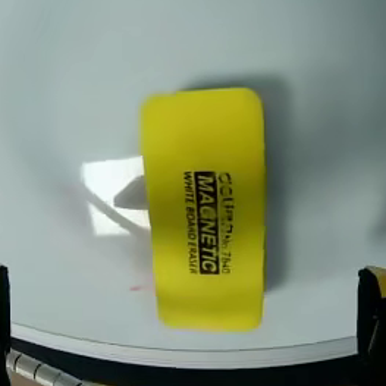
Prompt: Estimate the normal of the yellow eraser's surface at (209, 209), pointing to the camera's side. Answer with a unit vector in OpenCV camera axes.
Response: x=-0.21, y=0.25, z=-0.94

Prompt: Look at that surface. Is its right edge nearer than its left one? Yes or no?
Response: Yes

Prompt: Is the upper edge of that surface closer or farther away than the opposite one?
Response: Closer

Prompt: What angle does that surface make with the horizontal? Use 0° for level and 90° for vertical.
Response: 2°

